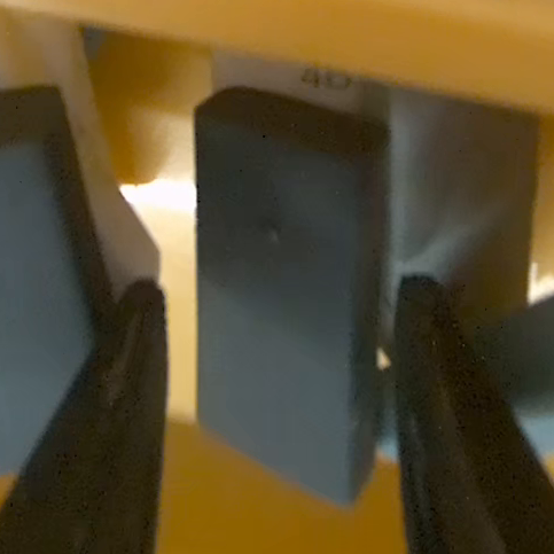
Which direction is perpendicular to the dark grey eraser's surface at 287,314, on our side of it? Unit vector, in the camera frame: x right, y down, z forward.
(-0.35, 0.59, -0.73)
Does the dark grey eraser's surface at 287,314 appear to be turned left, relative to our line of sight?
yes
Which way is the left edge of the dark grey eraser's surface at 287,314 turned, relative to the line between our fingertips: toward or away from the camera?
away
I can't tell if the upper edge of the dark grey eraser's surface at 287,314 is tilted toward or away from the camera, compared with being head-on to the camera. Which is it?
toward
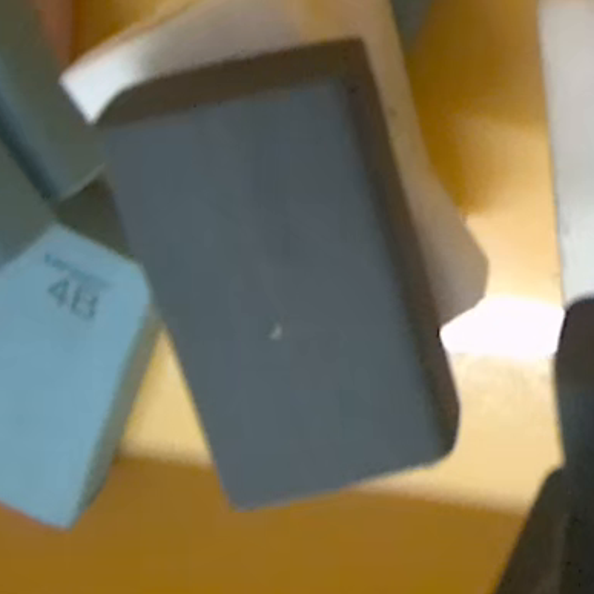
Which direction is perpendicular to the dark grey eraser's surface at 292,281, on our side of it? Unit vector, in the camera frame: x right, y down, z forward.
(-0.19, 0.56, -0.80)
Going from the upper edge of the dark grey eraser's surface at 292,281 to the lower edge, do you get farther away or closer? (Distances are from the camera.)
farther away
